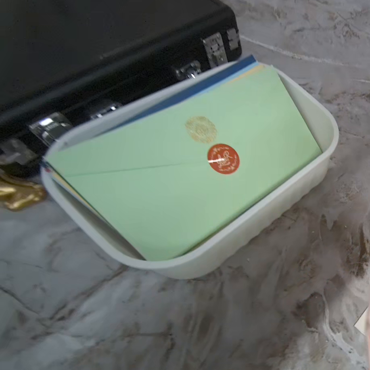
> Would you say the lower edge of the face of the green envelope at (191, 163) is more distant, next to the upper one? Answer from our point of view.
No.
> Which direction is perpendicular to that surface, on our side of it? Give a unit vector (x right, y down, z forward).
x=0.11, y=-0.17, z=-0.98
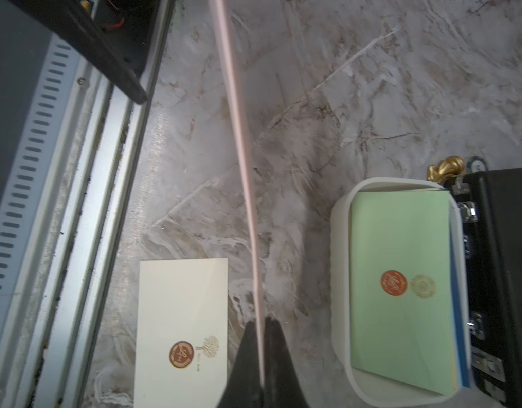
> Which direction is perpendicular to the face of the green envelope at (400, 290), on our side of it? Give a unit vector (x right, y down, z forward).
x=-0.45, y=-0.07, z=-0.89
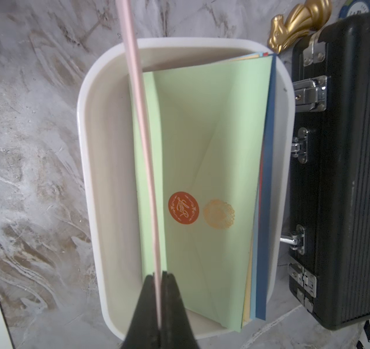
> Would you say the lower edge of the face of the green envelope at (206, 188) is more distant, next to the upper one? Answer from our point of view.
Yes.
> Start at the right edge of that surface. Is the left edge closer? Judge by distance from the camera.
No.
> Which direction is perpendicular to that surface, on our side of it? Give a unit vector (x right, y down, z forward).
x=-0.33, y=0.28, z=-0.90
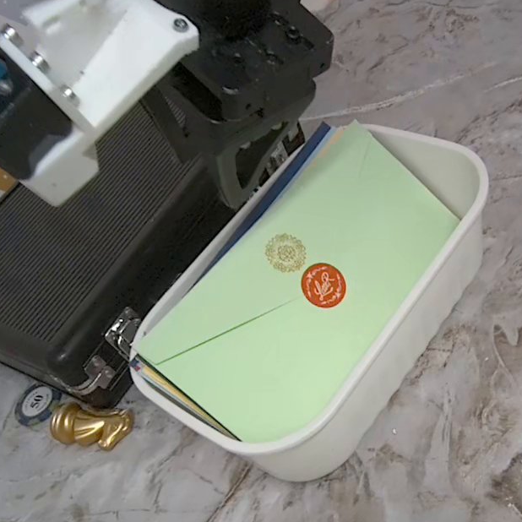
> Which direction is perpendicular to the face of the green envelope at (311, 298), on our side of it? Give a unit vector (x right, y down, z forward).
x=0.08, y=-0.45, z=-0.89
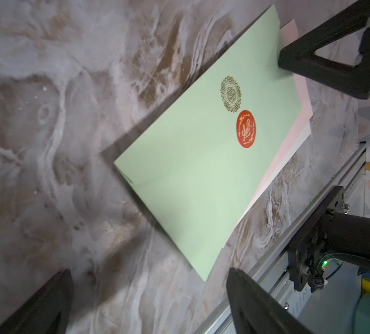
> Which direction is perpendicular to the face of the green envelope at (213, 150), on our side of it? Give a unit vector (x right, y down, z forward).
x=0.68, y=0.05, z=-0.73
